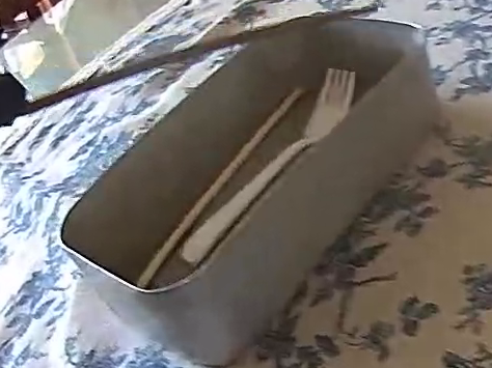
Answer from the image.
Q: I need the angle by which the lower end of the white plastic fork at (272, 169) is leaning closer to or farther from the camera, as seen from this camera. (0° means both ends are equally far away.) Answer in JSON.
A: {"direction": "closer", "degrees": 26}
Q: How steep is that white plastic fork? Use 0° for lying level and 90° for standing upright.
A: 1 deg
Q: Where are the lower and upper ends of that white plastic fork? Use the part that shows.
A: (187, 261) and (363, 81)
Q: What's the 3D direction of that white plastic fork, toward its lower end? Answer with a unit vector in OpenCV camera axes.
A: (-0.65, 0.65, -0.39)
